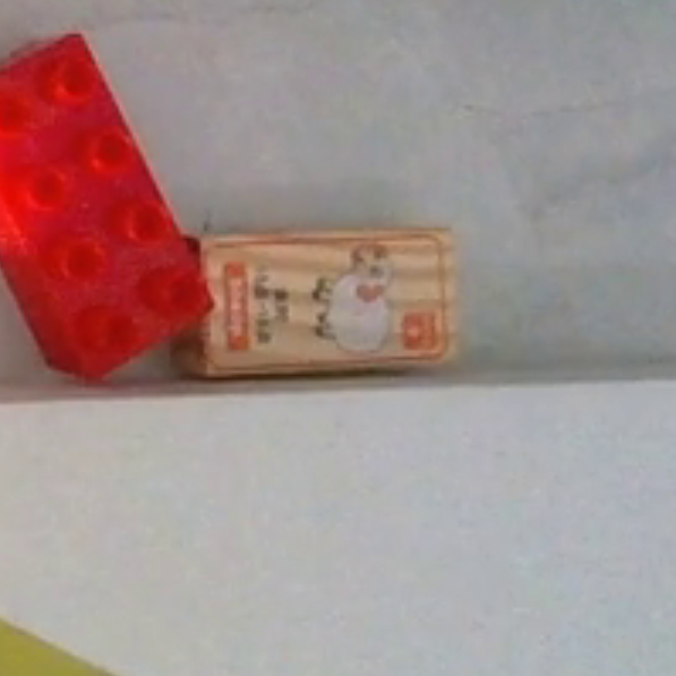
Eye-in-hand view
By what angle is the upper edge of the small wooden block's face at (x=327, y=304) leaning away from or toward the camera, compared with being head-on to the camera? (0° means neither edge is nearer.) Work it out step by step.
Normal (right, down, forward): (0.59, 0.05, -0.80)
Result: toward by 2 degrees
